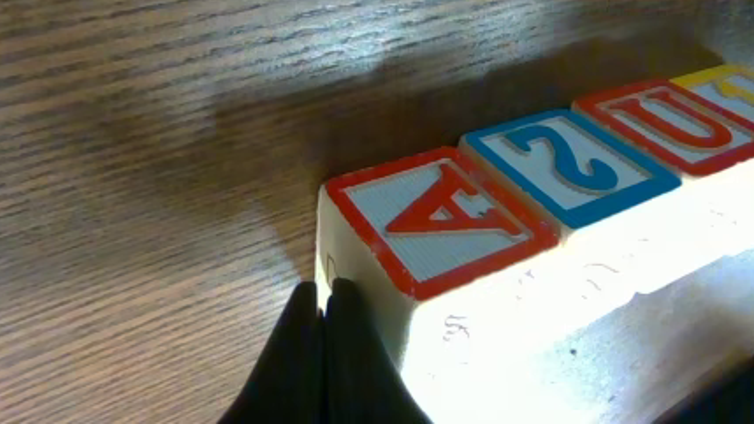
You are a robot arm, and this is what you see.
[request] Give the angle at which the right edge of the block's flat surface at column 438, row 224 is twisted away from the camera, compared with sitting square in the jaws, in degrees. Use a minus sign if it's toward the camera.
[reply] 0
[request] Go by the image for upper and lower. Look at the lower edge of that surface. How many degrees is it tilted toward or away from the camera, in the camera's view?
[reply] 47 deg toward the camera
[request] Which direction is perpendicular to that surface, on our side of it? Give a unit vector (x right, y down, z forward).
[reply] [0.06, -0.74, -0.67]
